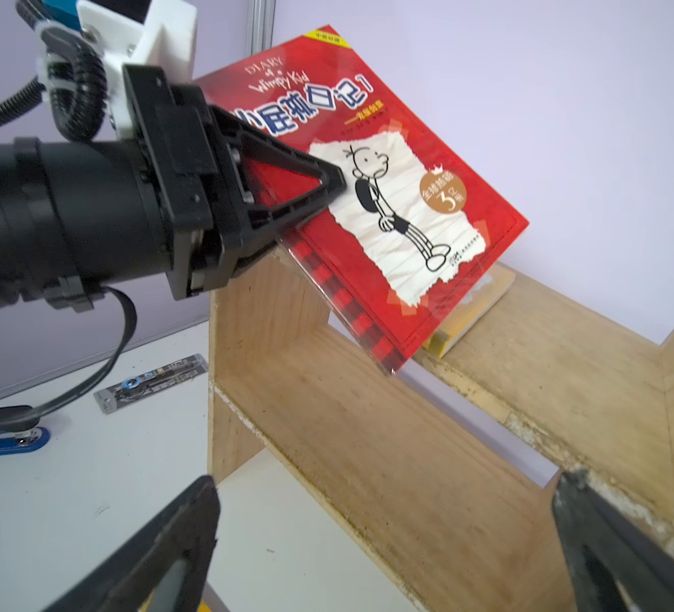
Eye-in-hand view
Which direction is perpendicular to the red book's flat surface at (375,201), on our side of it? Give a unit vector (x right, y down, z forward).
[0.10, -0.37, -0.93]
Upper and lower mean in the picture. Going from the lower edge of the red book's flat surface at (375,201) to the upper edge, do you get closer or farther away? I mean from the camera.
Farther away
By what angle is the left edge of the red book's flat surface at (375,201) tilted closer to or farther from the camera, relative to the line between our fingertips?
Closer by 13 degrees
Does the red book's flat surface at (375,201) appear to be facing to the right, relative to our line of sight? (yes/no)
Yes
